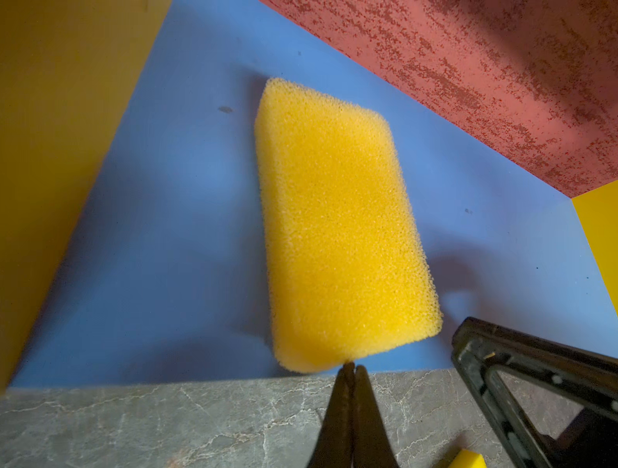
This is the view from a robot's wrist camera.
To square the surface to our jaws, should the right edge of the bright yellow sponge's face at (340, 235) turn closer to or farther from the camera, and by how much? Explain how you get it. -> Normal (right, down, forward): [0.33, -0.37, -0.87]
Line between the fingertips: [0.99, 0.00, -0.15]
Result: Turn it closer to the camera by 27°
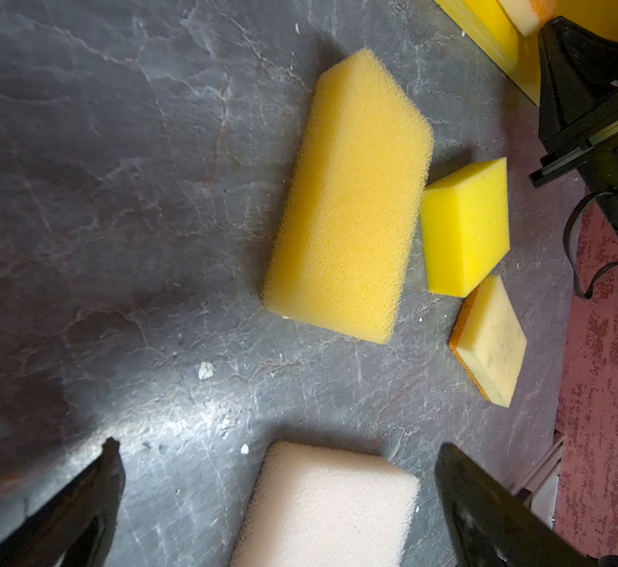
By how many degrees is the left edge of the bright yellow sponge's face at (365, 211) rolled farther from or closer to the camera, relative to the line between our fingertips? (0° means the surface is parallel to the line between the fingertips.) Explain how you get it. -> Normal (right, down, forward): [0.65, 0.10, -0.75]
Line between the fingertips: [0.99, 0.00, 0.10]
Result: Closer to the camera by 35°
